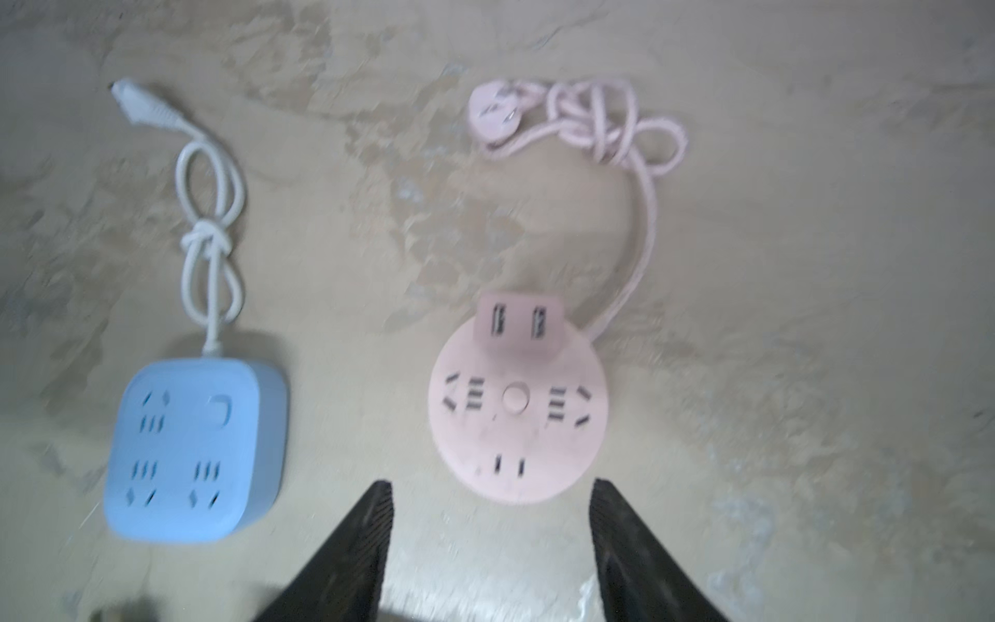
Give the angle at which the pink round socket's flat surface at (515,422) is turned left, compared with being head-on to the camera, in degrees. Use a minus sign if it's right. 3
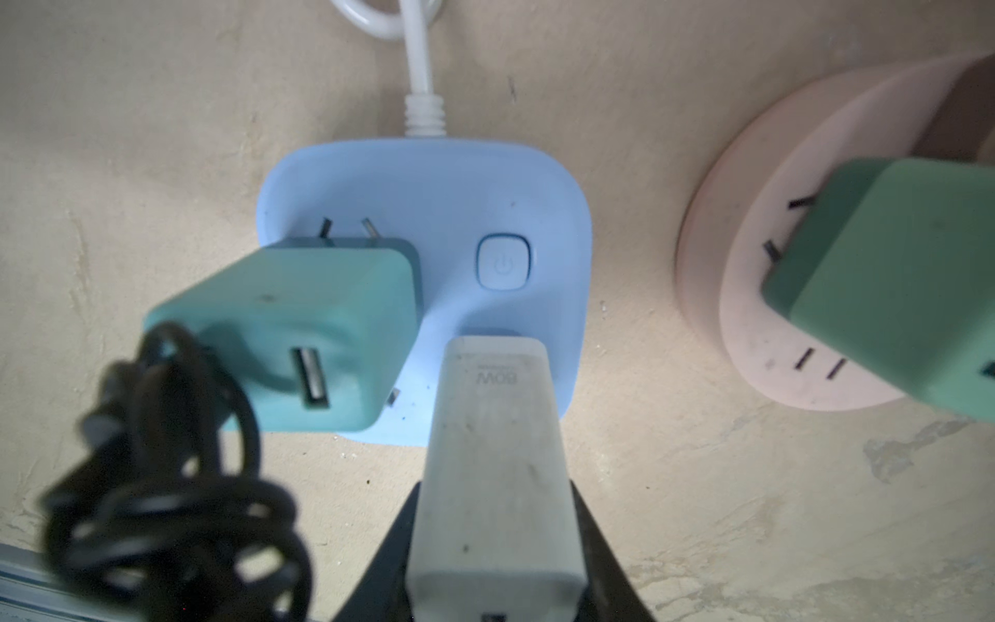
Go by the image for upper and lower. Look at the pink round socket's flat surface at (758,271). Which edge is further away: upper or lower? Lower
